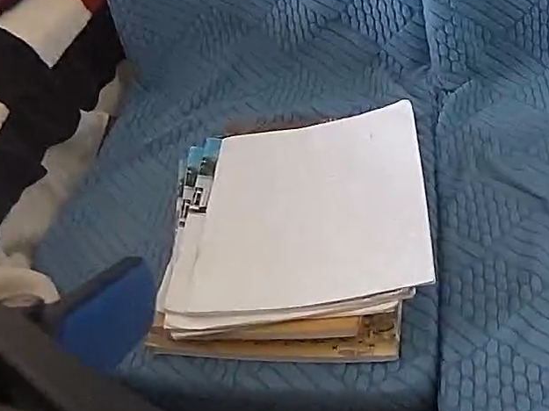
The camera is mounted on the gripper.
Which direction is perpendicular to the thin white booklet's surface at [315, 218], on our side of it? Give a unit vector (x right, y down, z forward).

x=-0.29, y=-0.69, z=-0.67

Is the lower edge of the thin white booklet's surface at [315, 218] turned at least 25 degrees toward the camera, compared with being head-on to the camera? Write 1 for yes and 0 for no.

1

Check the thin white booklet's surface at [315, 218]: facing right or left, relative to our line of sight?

left

